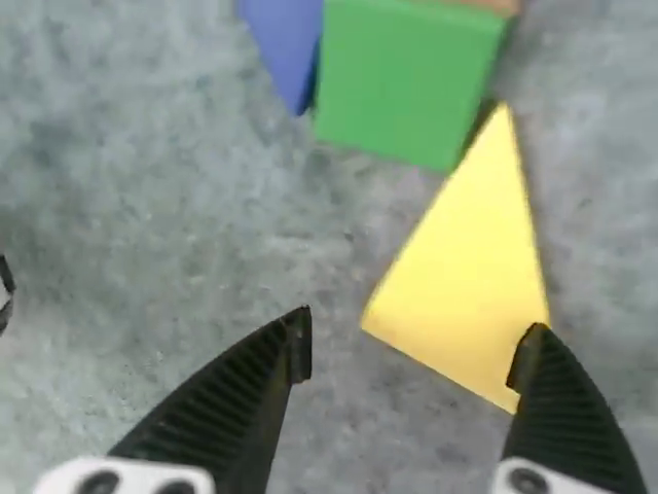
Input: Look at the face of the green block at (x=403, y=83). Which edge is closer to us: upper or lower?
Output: The upper edge.
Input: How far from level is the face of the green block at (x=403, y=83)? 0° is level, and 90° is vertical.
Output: 12°.
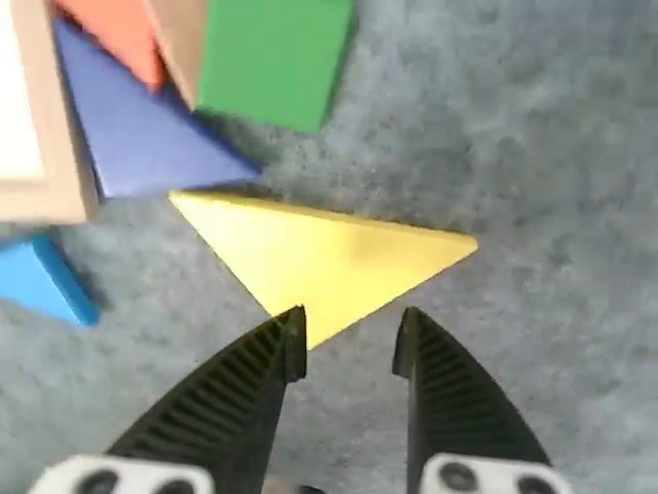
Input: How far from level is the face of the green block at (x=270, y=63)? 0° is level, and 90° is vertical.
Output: 13°.
